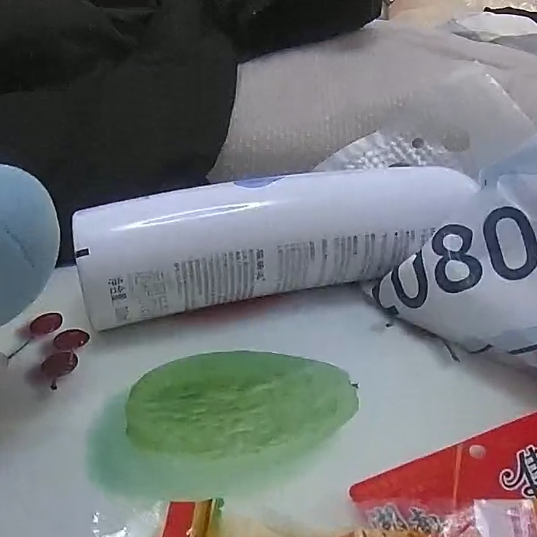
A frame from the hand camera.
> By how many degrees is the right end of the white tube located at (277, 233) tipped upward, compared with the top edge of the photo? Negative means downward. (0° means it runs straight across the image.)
11
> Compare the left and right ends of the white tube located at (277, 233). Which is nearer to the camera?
Left
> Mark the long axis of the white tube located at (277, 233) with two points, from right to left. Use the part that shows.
(479, 205) and (80, 282)
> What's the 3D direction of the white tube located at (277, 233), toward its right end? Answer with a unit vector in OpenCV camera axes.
[0.96, -0.20, 0.18]
